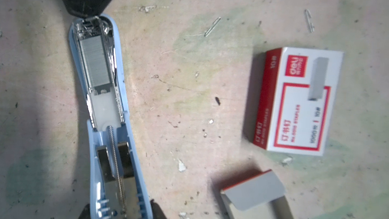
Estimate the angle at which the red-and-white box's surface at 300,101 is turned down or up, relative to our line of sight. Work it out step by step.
Normal (right, down, forward): x=0.33, y=0.12, z=-0.94
Result: Down by 7°
